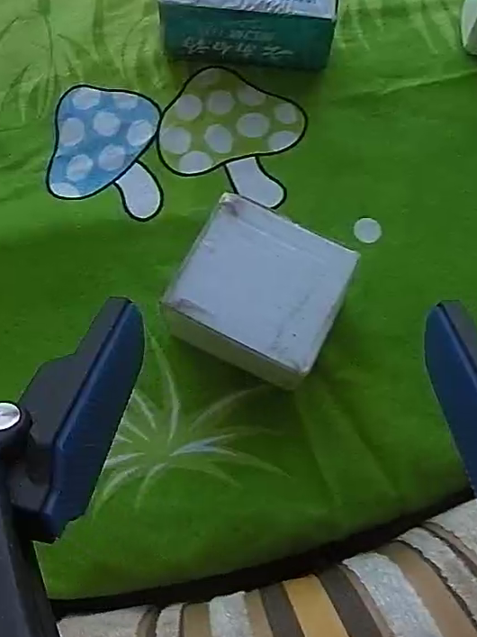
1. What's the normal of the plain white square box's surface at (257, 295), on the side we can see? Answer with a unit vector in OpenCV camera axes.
x=0.05, y=-0.24, z=-0.97
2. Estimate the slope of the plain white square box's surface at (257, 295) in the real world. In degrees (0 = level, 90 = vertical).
1 degree
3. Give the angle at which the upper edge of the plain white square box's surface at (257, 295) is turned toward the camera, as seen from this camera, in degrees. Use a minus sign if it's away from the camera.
-16
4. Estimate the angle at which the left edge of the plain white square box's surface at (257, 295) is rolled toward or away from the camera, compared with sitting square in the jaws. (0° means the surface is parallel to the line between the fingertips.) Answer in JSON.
{"direction": "toward", "degrees": 6}
